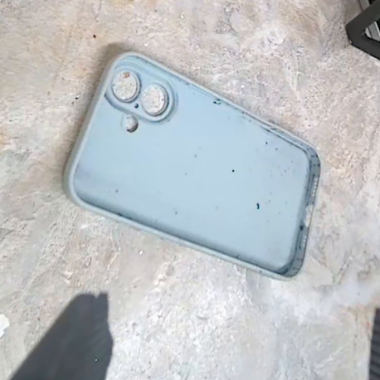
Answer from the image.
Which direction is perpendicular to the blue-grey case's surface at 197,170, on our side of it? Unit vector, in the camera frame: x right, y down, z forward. [0.49, 0.03, -0.87]
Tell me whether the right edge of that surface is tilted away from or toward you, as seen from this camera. away from me
